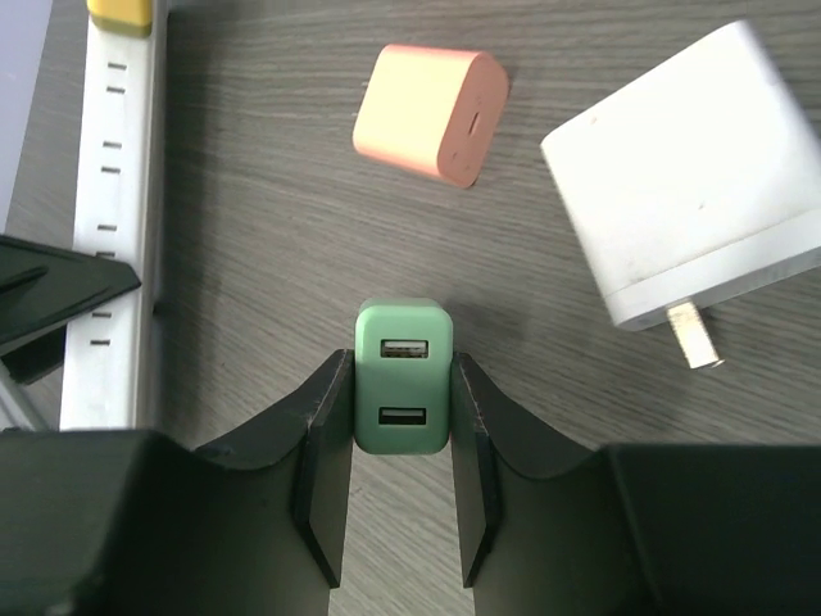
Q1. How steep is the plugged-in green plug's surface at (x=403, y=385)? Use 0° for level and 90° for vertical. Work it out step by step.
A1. Normal (right, down, forward): [0.08, 0.07, -0.99]
Up: [-0.59, -0.09, -0.81]
Result: 41 deg

